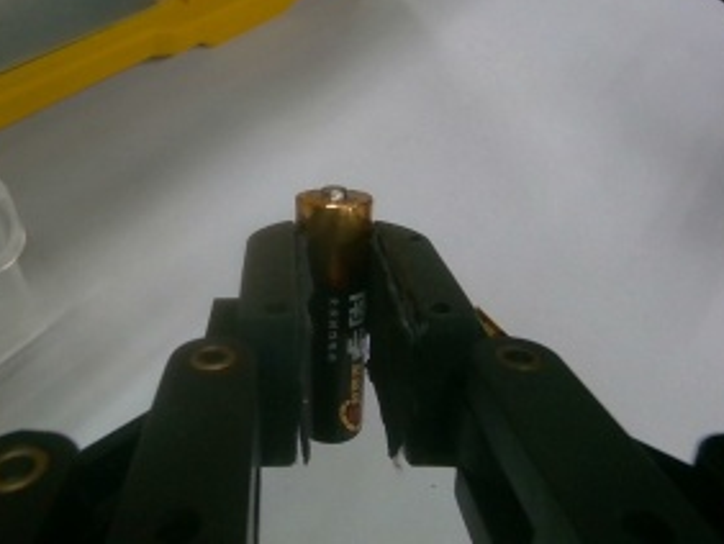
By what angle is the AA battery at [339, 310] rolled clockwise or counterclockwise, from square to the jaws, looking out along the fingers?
counterclockwise by 2°
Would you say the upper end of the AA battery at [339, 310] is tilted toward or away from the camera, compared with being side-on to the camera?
toward
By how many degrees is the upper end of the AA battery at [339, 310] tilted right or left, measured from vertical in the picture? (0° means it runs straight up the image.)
0°
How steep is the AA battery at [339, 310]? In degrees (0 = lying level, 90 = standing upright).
41°
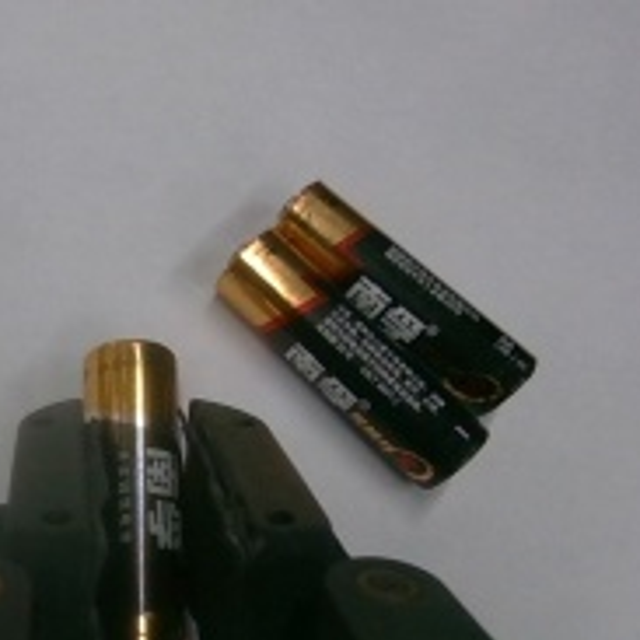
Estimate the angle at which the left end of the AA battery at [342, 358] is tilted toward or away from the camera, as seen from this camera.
0°
